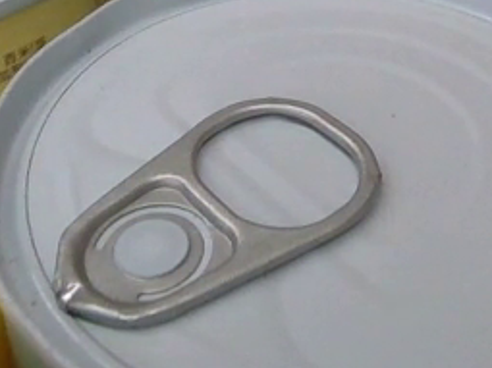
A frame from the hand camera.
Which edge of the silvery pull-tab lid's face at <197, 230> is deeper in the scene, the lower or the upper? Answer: upper
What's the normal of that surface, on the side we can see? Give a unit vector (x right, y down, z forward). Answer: (-0.06, -0.72, -0.69)
